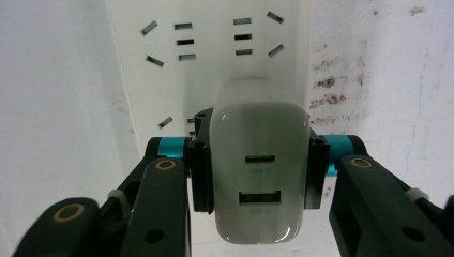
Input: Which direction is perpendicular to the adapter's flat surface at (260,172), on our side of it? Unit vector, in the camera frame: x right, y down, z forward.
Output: (0.01, 0.30, -0.95)
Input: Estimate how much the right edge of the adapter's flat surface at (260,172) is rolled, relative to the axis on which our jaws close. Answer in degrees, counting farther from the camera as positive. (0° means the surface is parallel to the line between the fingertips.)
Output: 0
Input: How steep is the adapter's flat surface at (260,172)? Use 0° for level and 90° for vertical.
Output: 3 deg
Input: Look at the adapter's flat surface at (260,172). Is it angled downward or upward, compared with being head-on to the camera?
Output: down
